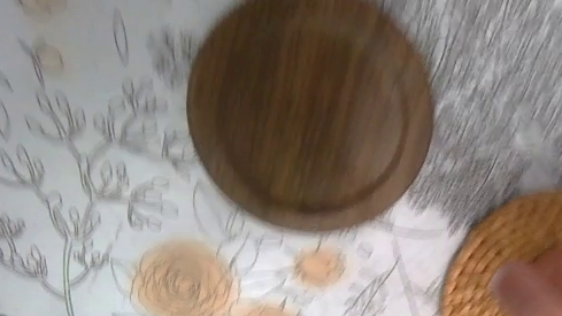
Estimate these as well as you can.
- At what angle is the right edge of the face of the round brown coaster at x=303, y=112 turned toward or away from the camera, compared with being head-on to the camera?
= away from the camera by 2 deg
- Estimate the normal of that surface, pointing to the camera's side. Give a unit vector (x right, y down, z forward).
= x=-0.01, y=0.22, z=-0.98
